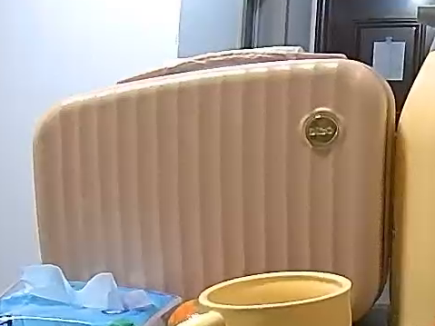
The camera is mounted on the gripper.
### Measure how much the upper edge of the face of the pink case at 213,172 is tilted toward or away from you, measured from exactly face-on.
3 deg toward

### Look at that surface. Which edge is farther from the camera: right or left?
left

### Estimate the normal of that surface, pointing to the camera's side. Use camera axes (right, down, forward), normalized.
[-0.29, 0.03, -0.96]

